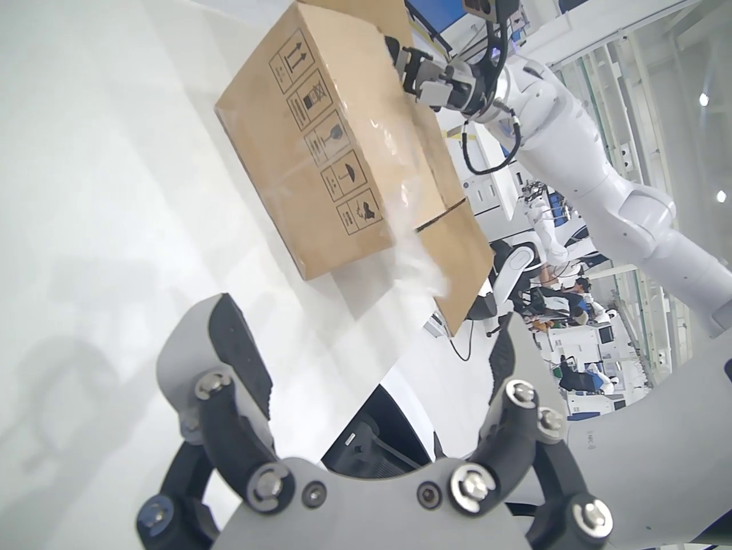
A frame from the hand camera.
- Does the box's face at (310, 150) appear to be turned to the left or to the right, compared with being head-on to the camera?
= left
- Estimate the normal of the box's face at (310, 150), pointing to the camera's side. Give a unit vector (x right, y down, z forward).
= [-0.51, 0.33, -0.79]
